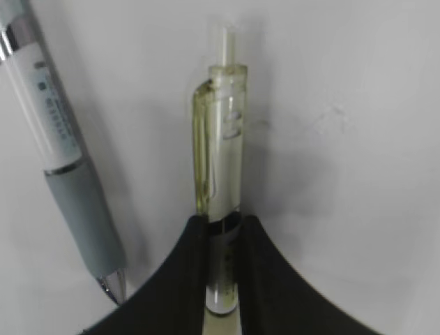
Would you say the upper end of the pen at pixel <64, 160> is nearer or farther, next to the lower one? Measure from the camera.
Nearer
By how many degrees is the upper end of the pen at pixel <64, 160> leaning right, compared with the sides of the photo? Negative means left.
-22
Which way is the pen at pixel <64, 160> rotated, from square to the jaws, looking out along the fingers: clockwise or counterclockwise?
Counterclockwise
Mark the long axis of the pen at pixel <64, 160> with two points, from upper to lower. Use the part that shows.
<0, 0> and <122, 302>
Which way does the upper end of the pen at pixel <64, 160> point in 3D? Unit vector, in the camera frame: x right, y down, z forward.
x=-0.23, y=-0.91, z=-0.34
